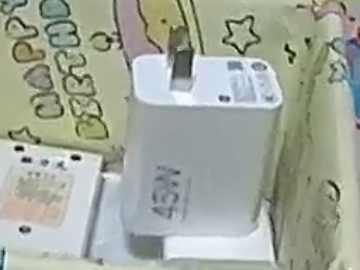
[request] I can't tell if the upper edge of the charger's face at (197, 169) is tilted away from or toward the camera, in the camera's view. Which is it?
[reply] toward the camera
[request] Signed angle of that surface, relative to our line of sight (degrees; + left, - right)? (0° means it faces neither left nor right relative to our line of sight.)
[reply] -7
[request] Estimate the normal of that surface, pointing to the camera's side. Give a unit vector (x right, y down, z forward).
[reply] [0.08, 0.60, -0.79]
